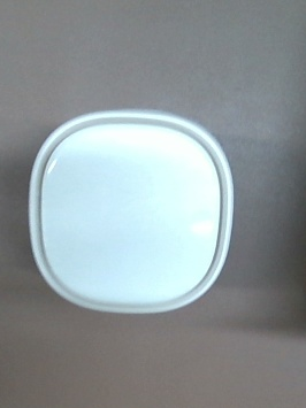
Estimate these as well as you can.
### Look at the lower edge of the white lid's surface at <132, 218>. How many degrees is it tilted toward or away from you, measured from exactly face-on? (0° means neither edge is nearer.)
Away from me by 7 deg

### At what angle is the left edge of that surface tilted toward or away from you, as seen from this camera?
Toward me by 1 deg

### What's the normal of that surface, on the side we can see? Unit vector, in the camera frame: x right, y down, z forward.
x=0.06, y=0.09, z=-0.99

